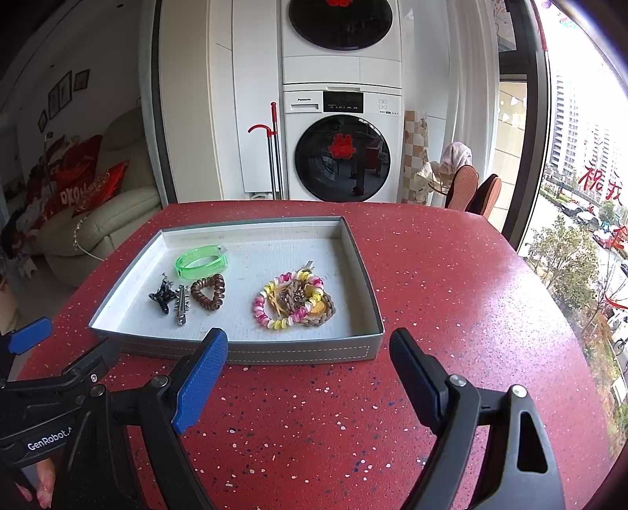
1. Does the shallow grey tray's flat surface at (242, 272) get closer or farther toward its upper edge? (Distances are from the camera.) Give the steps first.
Normal (right, down, forward): (-0.02, -0.83, -0.55)
Result: farther
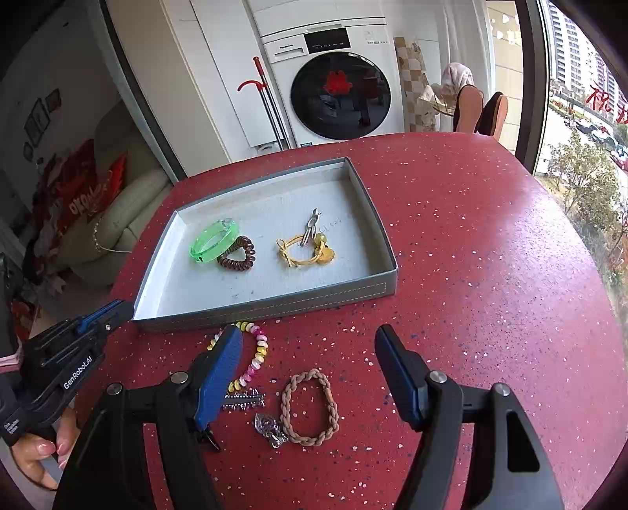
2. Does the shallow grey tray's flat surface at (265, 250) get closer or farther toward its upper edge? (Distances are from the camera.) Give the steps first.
Normal (right, down, forward): (-0.23, -0.64, -0.73)
Result: farther
